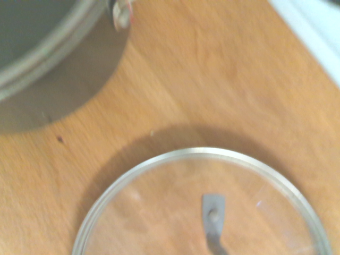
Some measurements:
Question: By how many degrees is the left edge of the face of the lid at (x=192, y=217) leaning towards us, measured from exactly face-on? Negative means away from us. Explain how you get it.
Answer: Normal (right, down, forward): x=0.05, y=-0.11, z=-0.99
Result: 7

